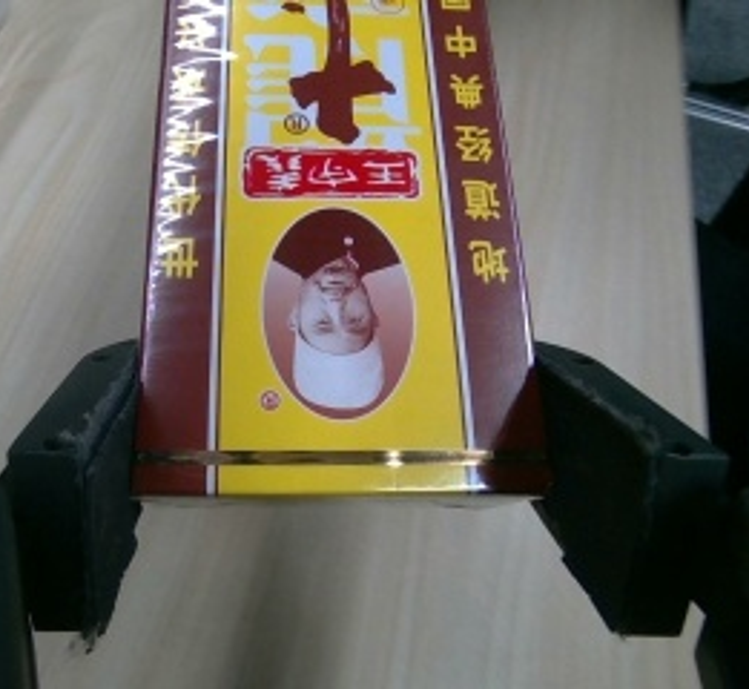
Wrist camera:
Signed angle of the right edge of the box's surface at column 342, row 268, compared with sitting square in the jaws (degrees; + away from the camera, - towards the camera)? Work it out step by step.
Normal (right, down, forward): [0.16, -0.35, -0.92]
Line between the fingertips: [0.99, 0.00, 0.15]
Result: 1
